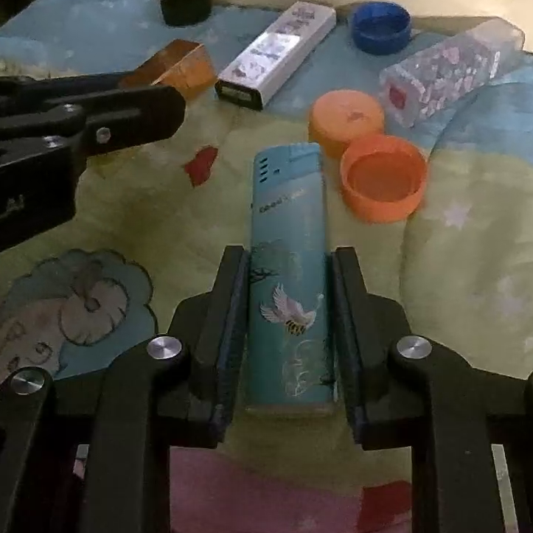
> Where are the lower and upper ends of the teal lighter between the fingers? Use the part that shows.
<291, 412> and <285, 143>
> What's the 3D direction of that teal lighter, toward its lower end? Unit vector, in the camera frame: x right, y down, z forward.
(-0.01, 0.91, -0.42)
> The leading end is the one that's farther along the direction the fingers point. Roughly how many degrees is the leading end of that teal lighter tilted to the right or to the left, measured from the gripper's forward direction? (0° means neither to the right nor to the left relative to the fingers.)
2 deg left
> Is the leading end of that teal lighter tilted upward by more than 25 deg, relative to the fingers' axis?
yes
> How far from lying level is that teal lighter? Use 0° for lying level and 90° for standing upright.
3 deg
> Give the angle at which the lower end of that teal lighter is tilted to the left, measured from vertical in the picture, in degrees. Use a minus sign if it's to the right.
-1
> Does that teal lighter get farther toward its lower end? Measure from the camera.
no
